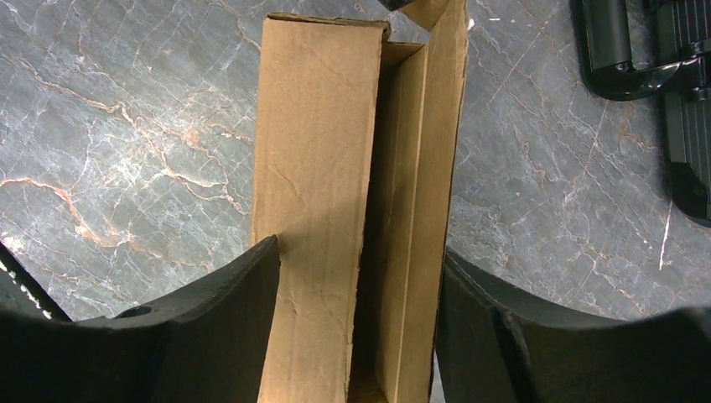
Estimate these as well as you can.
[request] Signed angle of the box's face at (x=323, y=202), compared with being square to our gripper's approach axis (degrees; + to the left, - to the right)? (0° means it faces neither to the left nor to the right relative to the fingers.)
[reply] -1
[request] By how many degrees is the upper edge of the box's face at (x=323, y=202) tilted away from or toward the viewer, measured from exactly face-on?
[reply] 7 degrees toward
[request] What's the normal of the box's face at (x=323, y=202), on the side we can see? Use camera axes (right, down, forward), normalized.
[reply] (0.01, 0.12, -0.99)
